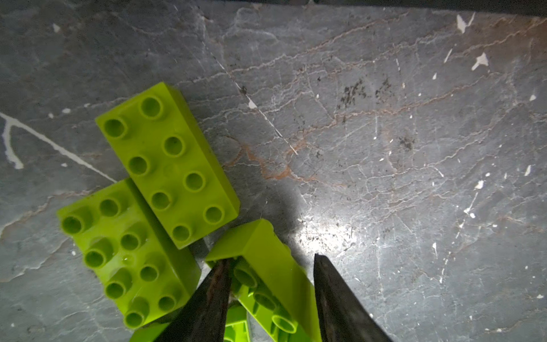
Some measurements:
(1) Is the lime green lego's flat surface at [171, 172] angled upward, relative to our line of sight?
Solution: No
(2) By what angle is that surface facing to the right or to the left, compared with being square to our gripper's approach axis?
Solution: Right by 7°
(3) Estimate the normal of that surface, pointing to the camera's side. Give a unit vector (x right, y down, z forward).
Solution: (0.14, 0.18, -0.97)
